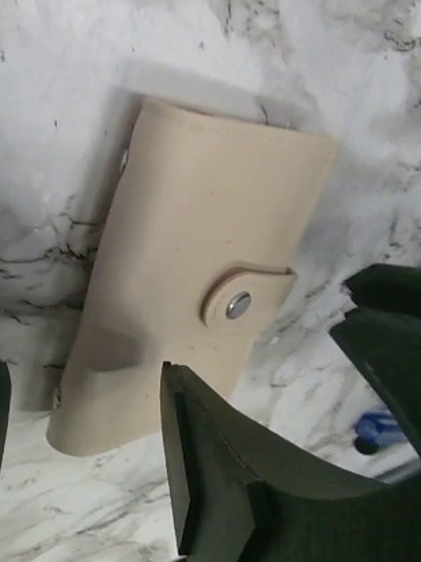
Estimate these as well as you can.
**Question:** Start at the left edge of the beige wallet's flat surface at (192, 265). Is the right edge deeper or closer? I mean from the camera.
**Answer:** deeper

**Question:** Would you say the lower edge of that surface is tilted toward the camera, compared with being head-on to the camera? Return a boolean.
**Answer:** false

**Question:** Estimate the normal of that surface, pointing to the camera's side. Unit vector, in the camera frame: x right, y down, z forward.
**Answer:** [0.68, 0.47, -0.56]

